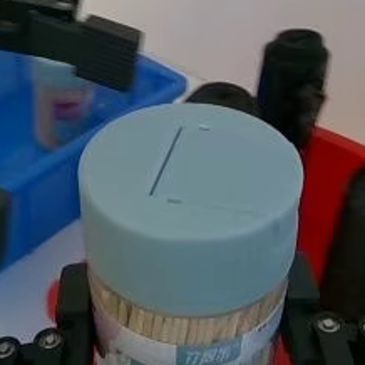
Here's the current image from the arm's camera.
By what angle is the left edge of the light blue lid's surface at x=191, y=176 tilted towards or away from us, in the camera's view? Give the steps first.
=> Normal (right, down, forward): x=0.03, y=-0.78, z=-0.63
Result: towards by 4 degrees
